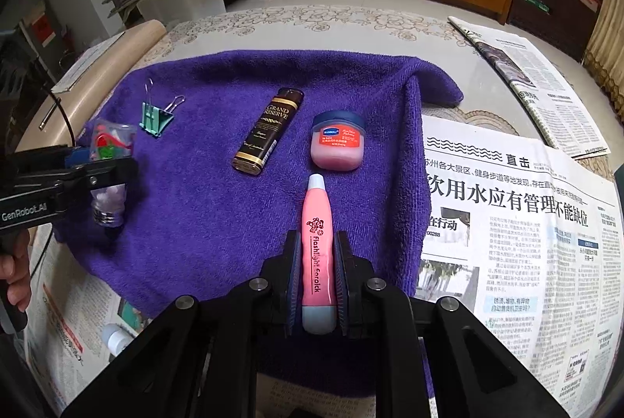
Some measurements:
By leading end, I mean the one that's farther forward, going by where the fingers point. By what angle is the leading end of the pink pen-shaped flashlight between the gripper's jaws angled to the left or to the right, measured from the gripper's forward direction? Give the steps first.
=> Ends: upper [316, 173]; lower [319, 334]
Axis, lower to upper (right, down, forward): (0.00, -0.84, 0.54)
Fingers: (0.02, -0.38, 0.92)
Result: Left by 1°.
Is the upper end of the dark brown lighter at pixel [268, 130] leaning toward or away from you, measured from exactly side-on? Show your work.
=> Ends: upper [295, 87]; lower [243, 174]
Axis, lower to upper (right, down, forward): (0.35, -0.88, 0.33)
Result: Away.
